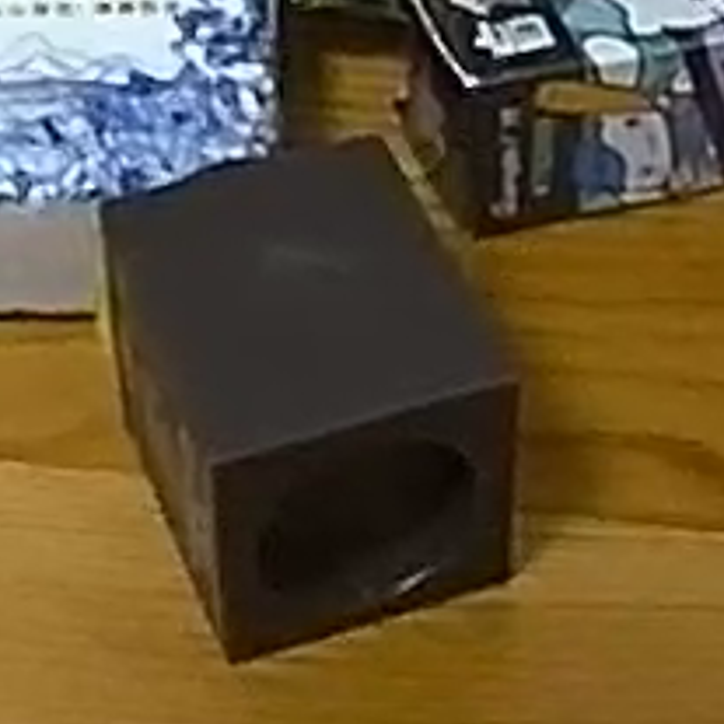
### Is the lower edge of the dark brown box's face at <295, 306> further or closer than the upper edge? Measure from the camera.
Closer

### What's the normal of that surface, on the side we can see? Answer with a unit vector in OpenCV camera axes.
(-0.01, -0.71, -0.71)

